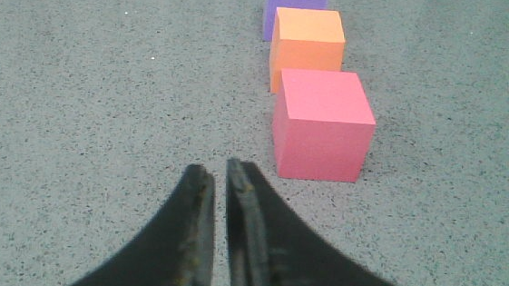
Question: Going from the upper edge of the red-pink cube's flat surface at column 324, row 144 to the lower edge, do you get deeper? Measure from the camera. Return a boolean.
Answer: true

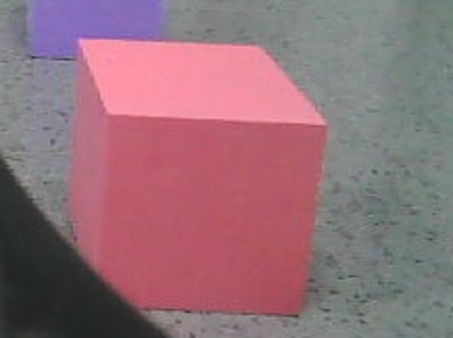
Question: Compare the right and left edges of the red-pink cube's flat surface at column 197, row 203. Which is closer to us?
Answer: left

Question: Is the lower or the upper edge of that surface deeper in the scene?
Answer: lower

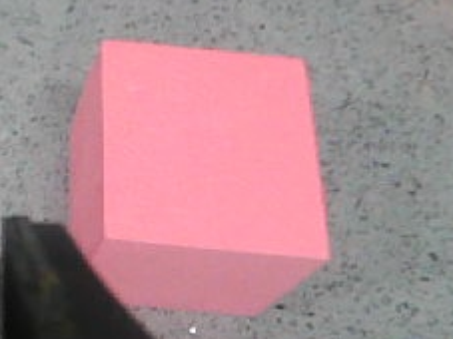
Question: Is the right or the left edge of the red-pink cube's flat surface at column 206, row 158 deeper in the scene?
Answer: right

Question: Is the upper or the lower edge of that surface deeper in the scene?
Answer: upper

